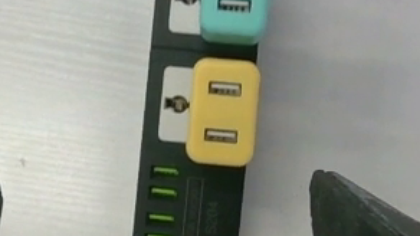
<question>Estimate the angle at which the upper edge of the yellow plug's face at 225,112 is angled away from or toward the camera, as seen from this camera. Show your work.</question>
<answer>Normal (right, down, forward): (-0.01, 0.04, -1.00)
Result: 2° toward</answer>
